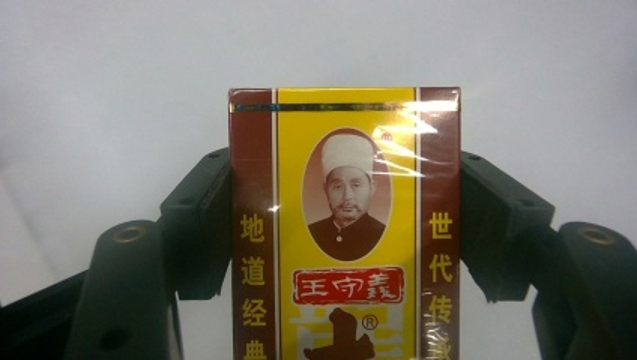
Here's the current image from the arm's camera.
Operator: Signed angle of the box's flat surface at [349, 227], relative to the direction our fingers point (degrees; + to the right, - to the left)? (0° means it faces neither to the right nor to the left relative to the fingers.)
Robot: -1
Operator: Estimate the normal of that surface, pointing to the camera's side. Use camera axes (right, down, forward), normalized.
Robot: (-0.01, 0.00, -1.00)
